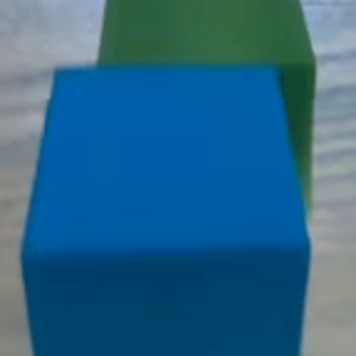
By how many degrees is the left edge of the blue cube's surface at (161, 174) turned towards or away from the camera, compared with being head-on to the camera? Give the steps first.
Normal (right, down, forward): [-0.01, -0.70, -0.71]
Result: 2 deg away from the camera
